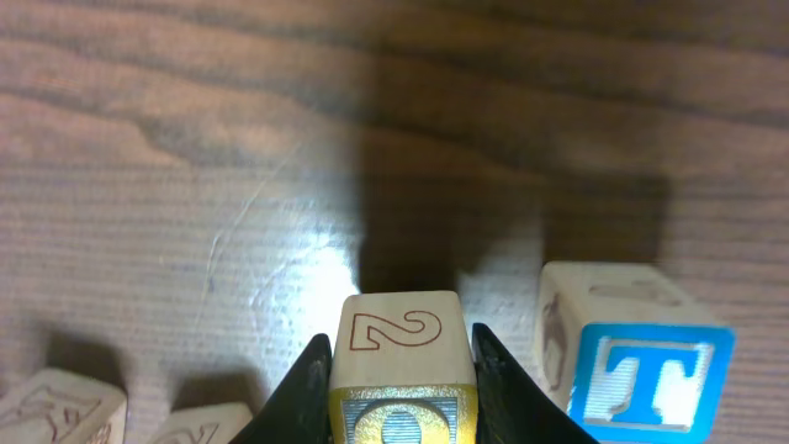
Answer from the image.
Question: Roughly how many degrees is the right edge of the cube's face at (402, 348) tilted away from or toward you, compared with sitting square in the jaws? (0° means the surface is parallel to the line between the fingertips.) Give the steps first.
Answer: Normal (right, down, forward): (-0.03, -0.85, -0.52)
Line between the fingertips: (1.00, 0.01, 0.00)
Result: Toward me by 2 degrees

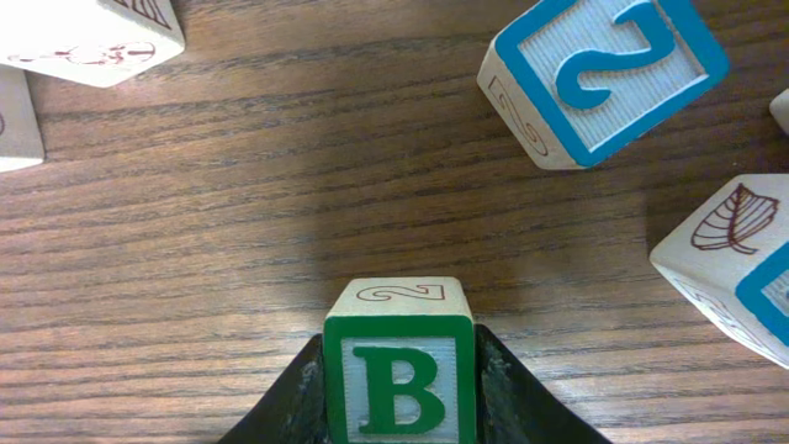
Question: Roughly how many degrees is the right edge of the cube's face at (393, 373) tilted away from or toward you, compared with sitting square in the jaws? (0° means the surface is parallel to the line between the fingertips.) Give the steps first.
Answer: Normal (right, down, forward): (-0.05, 0.04, -1.00)
Line between the fingertips: (1.00, 0.01, 0.00)
Result: Toward me by 3 degrees

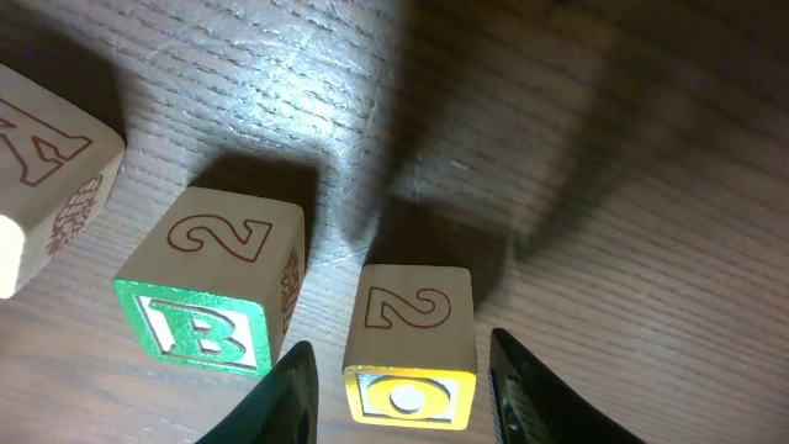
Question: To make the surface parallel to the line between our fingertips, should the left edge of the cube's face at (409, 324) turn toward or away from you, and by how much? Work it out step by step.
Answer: Normal (right, down, forward): (0.01, -0.78, -0.62)
Line between the fingertips: (1.00, 0.01, 0.00)
Result: 0 degrees

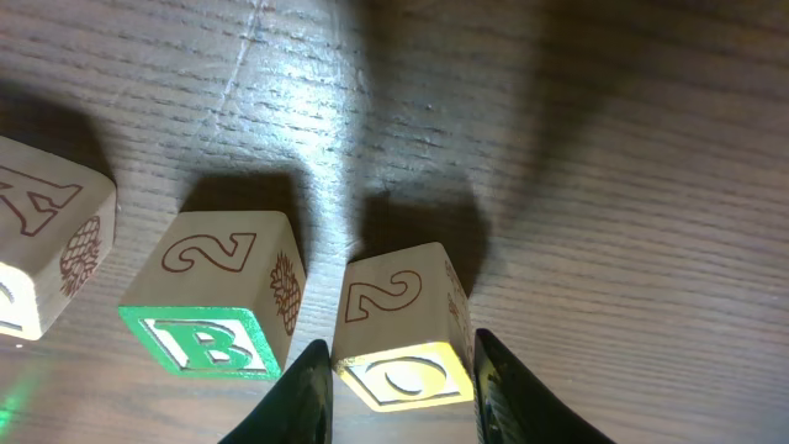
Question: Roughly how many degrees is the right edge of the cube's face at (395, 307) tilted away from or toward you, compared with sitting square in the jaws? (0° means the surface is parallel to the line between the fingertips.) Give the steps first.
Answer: Normal (right, down, forward): (-0.28, -0.75, -0.60)
Line between the fingertips: (1.00, 0.01, 0.00)
Result: Toward me by 17 degrees

